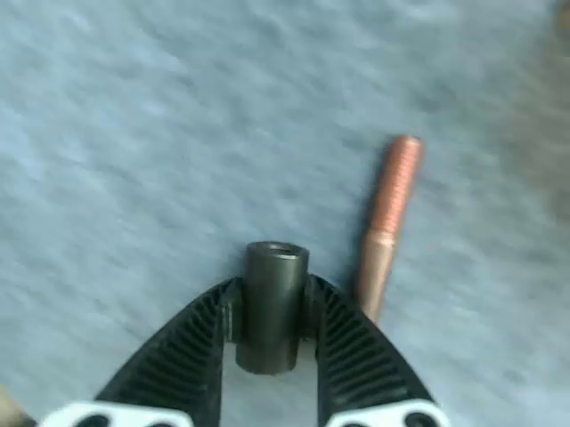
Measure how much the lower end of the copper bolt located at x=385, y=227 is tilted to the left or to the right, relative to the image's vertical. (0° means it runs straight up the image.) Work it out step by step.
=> Ends: lower x=363, y=318; upper x=408, y=135
Result: Left by 14°
